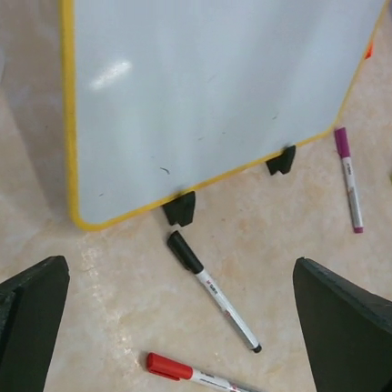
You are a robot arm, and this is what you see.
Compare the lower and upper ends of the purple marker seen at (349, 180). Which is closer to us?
lower
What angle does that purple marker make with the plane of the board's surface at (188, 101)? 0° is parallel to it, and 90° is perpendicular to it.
44 degrees
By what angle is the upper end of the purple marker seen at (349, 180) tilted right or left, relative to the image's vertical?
left by 11 degrees
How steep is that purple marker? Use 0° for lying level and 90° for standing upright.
0 degrees
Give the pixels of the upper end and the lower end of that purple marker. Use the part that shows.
(339, 127) and (359, 233)
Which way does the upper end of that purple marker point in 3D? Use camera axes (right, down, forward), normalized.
x=-0.14, y=-0.98, z=0.17
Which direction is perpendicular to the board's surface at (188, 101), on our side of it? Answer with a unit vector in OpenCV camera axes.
x=0.68, y=0.53, z=-0.51
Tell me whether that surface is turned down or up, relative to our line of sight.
down
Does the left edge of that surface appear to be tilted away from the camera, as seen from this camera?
no
